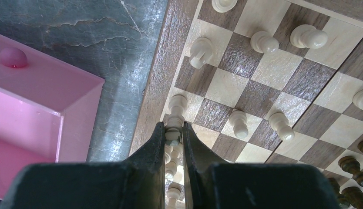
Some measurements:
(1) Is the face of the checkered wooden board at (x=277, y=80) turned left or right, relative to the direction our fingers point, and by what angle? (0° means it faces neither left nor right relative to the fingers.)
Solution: 9° left
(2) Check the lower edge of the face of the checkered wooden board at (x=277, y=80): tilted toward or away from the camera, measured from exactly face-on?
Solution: Away from the camera
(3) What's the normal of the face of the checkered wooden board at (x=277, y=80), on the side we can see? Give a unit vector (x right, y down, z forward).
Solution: (-0.13, 0.46, -0.88)
